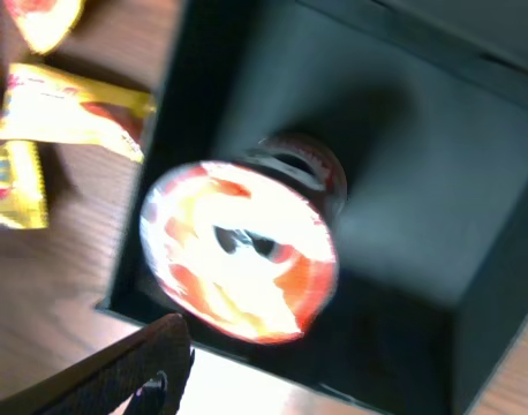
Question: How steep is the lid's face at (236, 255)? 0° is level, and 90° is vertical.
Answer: 4 deg.

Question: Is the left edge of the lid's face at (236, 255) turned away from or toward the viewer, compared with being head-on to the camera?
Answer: Away from the viewer.

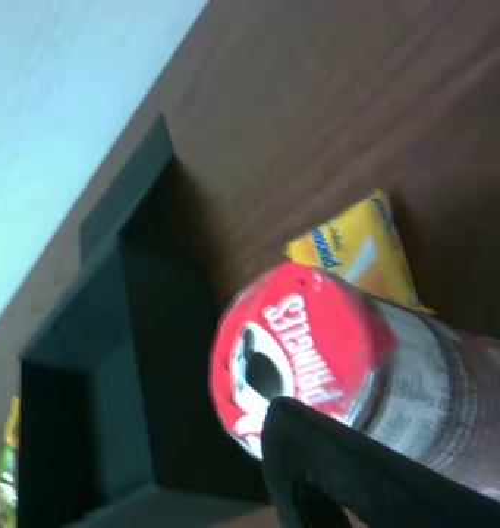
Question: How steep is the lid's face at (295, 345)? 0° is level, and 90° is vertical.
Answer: 7 deg.

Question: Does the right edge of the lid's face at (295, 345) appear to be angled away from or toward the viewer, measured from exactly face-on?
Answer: Toward the viewer.

